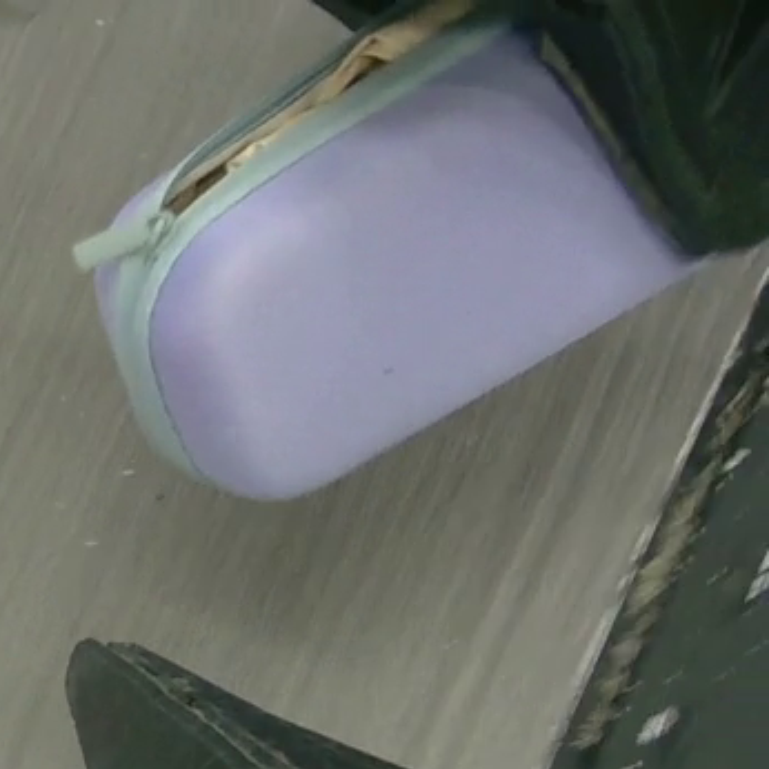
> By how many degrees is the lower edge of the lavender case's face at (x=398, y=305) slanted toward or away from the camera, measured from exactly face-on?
Away from the camera by 21°.
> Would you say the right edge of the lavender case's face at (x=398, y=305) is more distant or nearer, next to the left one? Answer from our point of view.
More distant.
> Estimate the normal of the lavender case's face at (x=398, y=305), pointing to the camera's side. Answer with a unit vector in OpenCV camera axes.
[0.56, 0.36, -0.75]
